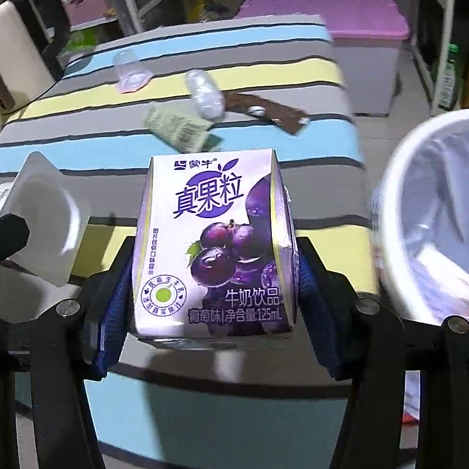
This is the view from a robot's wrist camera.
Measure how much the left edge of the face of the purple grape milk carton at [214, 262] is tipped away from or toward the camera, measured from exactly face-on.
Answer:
6° away
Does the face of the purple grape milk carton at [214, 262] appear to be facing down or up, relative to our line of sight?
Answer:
up
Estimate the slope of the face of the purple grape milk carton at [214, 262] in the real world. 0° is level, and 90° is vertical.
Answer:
11°
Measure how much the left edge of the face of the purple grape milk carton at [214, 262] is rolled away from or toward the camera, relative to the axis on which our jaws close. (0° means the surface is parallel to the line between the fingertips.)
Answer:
6° away
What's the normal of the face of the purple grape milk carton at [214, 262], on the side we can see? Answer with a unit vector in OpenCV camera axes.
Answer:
x=-0.04, y=-0.40, z=-0.92
